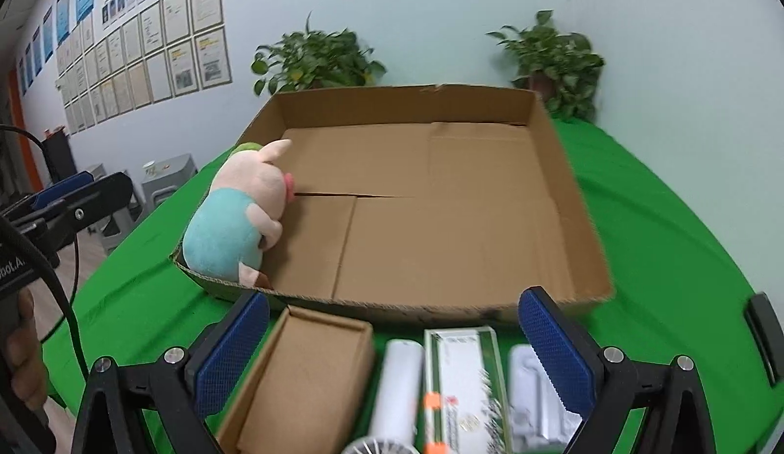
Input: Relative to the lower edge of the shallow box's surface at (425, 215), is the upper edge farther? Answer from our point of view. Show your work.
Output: Normal (right, down, forward): [-0.06, -0.62, -0.78]
Result: yes
